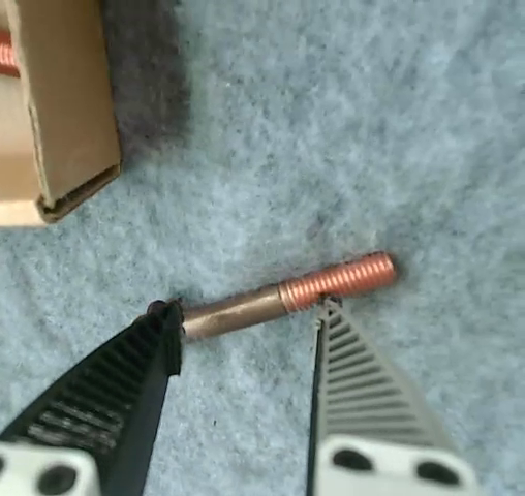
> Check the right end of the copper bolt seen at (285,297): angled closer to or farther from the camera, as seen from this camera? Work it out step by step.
Ends: right (393,264); left (184,329)
Axis, left to right (right, down, forward): (0.90, -0.33, -0.28)
Result: closer
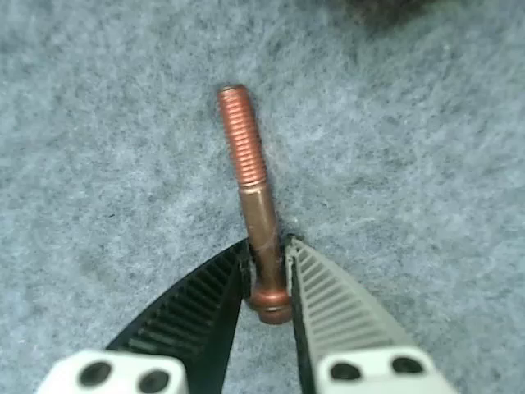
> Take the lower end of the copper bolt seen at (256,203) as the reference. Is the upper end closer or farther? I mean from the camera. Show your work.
Ends: upper (234,84); lower (279,323)
Axis, lower to upper (right, down, forward): (-0.17, -0.93, -0.32)
Result: closer
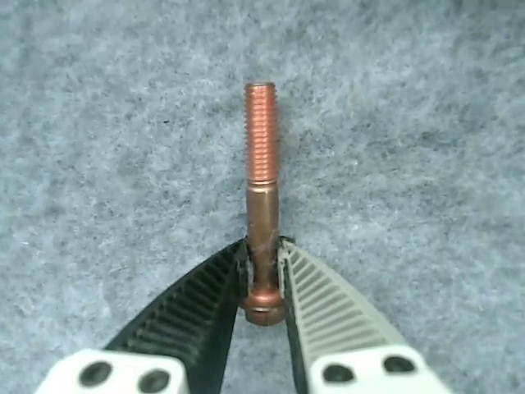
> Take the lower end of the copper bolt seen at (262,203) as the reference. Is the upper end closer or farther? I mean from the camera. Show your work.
Ends: upper (260,83); lower (264,325)
Axis, lower to upper (right, down, forward): (-0.02, -0.96, -0.28)
Result: closer
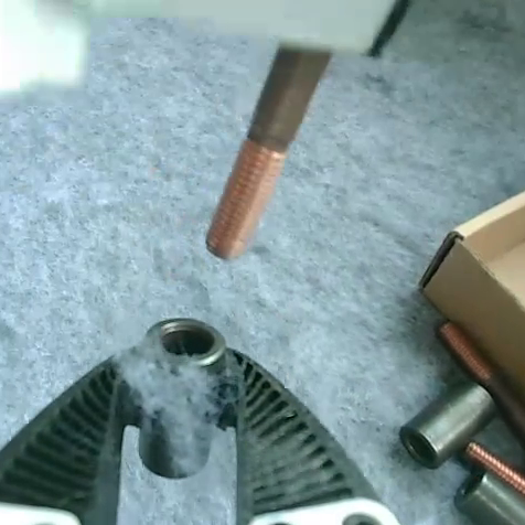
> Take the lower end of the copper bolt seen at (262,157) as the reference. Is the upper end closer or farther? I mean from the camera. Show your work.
Ends: upper (308,45); lower (220,257)
Axis, lower to upper (right, down, forward): (0.37, -0.80, -0.48)
Result: closer
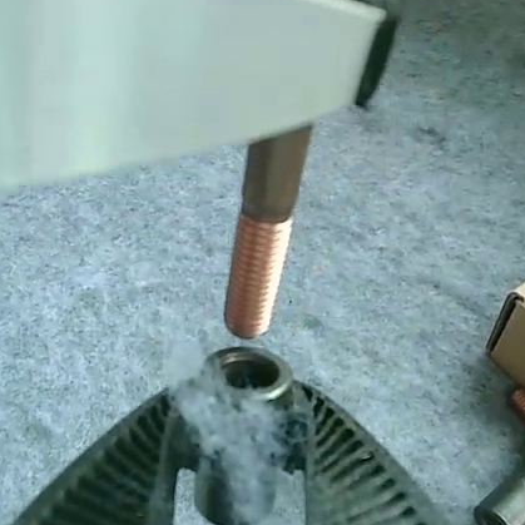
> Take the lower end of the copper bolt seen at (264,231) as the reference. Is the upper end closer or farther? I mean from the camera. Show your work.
Ends: upper (285,120); lower (243,338)
Axis, lower to upper (right, down, forward): (0.16, -0.80, -0.58)
Result: closer
